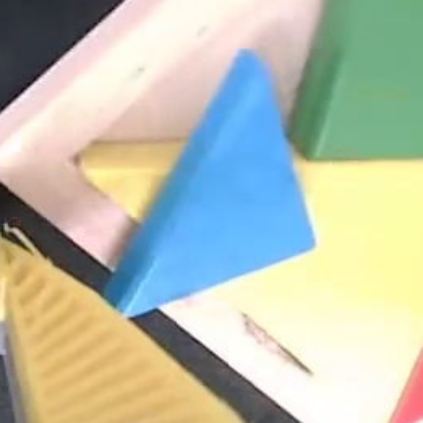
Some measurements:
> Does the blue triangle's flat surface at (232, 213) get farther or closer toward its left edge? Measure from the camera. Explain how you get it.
Normal (right, down, forward): [0.35, 0.51, -0.78]
Result: closer
